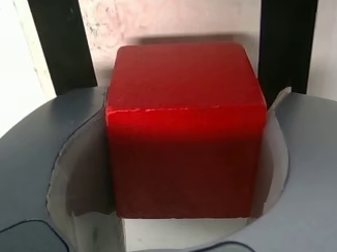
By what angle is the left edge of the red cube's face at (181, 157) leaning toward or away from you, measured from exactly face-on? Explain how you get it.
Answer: Normal (right, down, forward): [-0.01, 0.48, -0.87]
Result: 1 degree toward me
